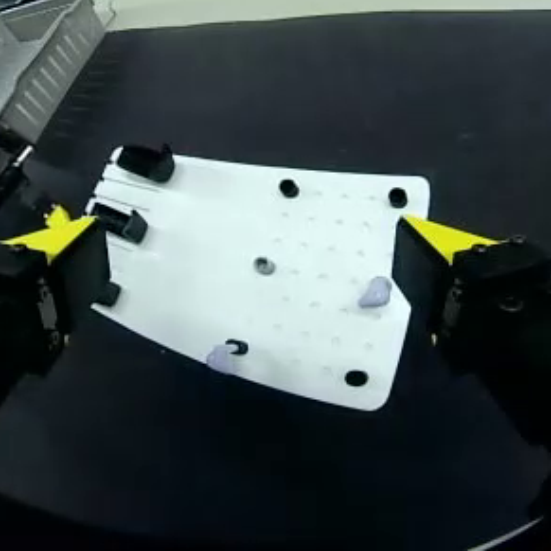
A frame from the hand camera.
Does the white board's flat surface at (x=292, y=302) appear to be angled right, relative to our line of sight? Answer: No.
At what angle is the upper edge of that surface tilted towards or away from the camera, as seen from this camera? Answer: Away from the camera by 11°.
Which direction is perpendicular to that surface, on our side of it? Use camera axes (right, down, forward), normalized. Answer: (-0.34, -0.25, -0.91)
